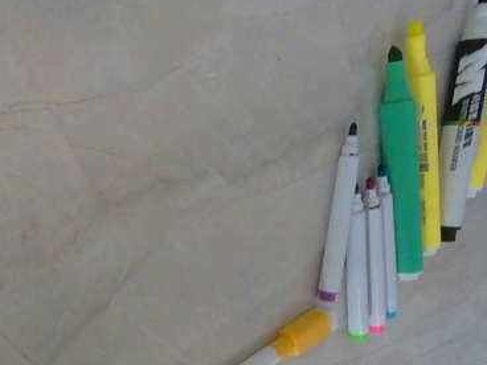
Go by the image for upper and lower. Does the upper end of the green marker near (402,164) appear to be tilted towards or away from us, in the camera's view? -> Towards.
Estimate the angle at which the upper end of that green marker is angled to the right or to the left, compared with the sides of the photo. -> 5° left.
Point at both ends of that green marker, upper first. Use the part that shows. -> (391,47) and (412,279)
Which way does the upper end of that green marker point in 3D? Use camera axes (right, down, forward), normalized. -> [-0.18, -0.95, -0.24]
